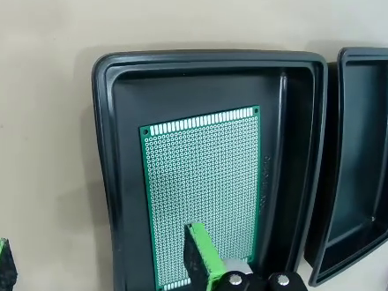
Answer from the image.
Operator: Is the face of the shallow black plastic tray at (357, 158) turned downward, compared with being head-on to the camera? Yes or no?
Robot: yes
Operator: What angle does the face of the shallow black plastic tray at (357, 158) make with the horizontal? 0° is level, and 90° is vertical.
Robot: 1°
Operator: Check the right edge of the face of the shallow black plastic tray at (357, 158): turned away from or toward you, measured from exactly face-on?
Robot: away from me
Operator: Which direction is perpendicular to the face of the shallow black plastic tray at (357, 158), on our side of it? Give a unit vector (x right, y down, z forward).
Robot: (0.43, 0.25, -0.87)
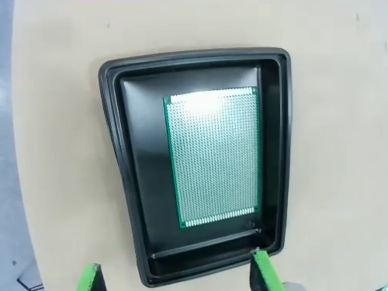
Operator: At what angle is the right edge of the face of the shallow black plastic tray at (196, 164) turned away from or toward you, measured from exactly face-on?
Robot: 17° away from me
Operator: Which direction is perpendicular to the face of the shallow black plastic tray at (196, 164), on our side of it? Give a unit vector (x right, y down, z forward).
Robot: (0.27, 0.26, -0.93)
